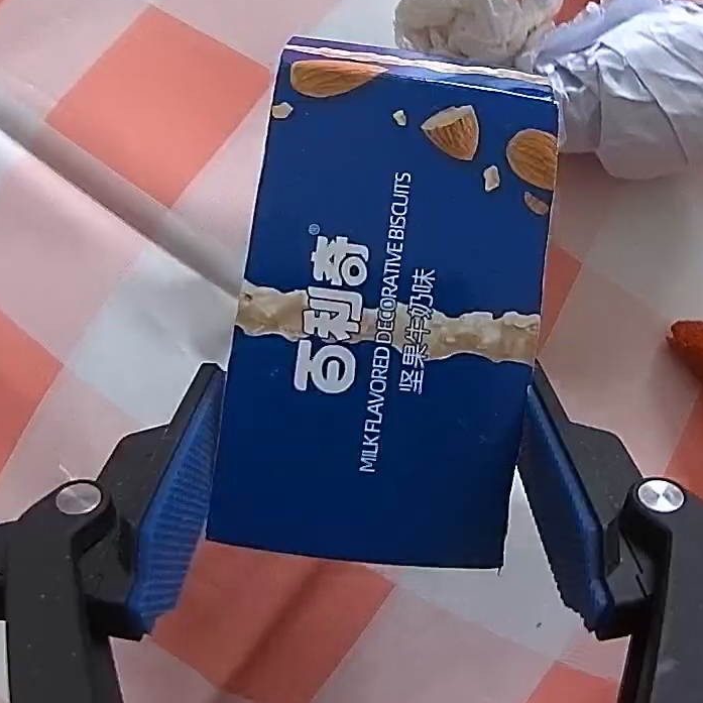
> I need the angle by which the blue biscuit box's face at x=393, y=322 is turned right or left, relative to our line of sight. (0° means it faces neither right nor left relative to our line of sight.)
right by 5 degrees
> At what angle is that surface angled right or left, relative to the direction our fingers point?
right by 2 degrees
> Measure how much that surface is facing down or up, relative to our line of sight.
0 degrees
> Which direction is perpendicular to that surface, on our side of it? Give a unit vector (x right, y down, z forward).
x=0.02, y=0.05, z=-1.00
